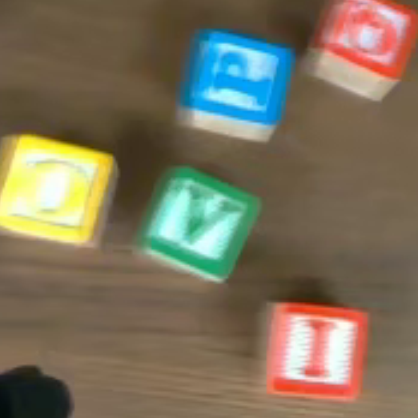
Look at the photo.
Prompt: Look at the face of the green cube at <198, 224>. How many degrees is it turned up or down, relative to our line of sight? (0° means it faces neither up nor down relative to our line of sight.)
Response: up by 6°

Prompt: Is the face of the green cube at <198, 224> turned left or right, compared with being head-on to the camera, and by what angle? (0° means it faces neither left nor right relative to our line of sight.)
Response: 0°

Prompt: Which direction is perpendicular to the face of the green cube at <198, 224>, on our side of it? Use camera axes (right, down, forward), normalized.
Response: x=0.00, y=-0.12, z=-0.99

